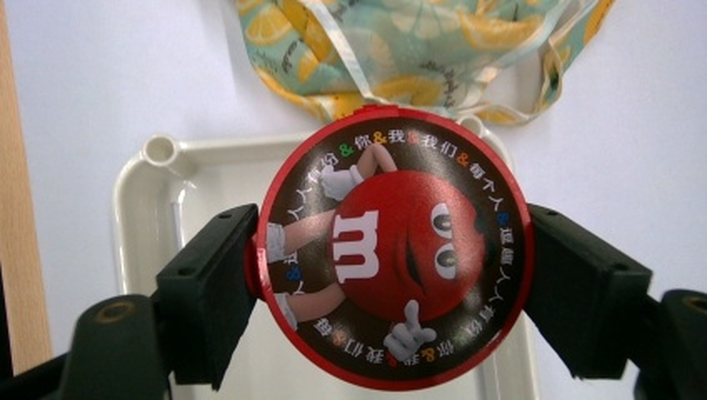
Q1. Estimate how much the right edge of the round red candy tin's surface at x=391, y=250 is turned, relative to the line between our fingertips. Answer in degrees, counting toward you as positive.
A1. -1

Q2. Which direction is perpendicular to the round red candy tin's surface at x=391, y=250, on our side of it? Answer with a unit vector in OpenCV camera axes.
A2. x=0.03, y=-0.02, z=-1.00

